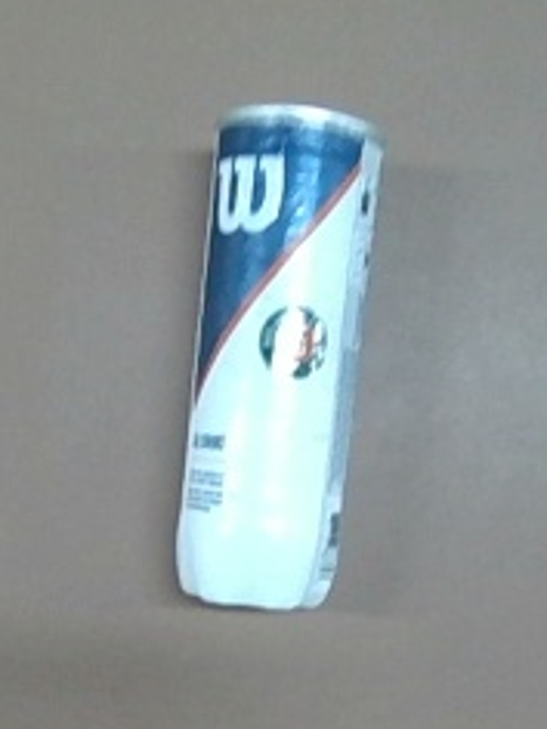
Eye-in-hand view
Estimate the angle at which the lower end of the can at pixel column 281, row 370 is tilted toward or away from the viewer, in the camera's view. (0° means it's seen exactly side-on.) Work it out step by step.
Ends: lower column 256, row 609; upper column 309, row 107
Axis, upper to lower (right, down, forward): x=-0.11, y=0.99, z=-0.06
Result: 3 degrees toward the viewer

